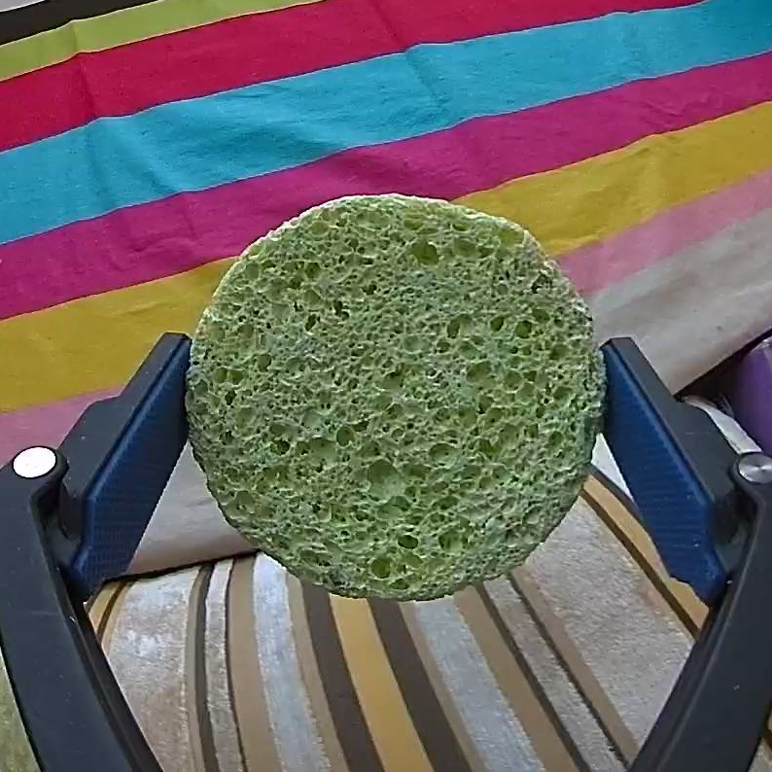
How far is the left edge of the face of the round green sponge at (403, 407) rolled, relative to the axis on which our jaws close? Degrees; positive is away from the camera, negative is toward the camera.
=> 1
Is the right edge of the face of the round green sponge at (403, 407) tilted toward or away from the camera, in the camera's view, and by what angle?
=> 0°
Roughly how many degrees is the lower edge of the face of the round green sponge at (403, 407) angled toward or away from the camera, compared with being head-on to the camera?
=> 0°
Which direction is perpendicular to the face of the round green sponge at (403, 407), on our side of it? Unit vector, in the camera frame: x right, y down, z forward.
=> x=-0.02, y=-0.04, z=-1.00
